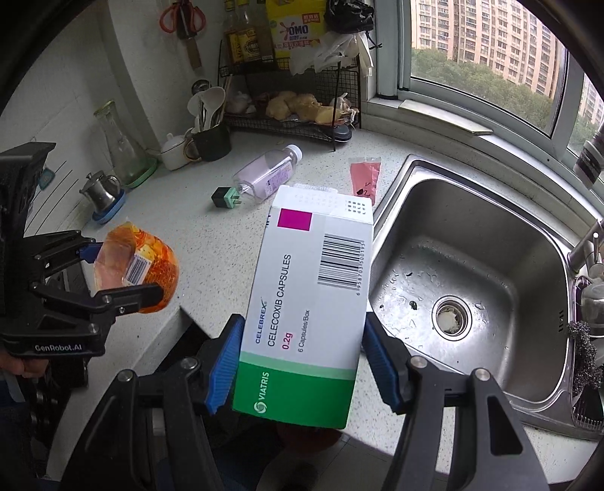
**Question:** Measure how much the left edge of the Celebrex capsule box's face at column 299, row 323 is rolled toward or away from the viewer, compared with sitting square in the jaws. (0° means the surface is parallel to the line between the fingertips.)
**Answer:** 0 degrees.

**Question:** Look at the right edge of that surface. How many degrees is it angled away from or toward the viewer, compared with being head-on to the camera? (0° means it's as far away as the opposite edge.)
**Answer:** 1 degree toward.

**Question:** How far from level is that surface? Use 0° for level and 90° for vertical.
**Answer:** 18 degrees.

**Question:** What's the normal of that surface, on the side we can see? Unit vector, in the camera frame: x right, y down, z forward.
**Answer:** (-0.01, -0.34, -0.94)

